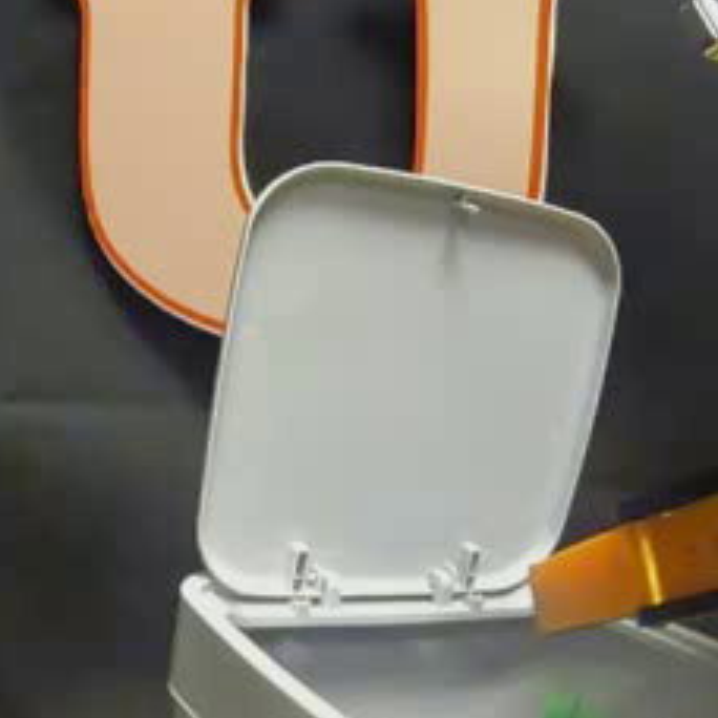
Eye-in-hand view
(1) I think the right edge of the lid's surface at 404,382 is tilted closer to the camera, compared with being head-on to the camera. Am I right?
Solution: nope
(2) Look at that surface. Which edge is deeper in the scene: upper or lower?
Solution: lower
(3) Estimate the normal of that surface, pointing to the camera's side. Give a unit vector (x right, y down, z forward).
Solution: [0.50, 0.17, -0.85]
